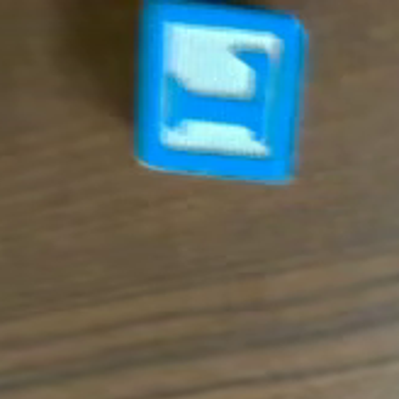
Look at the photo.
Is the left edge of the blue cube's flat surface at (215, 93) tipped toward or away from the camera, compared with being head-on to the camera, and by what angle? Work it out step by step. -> Normal (right, down, forward): [-0.08, 0.03, -1.00]
Result: 4° away
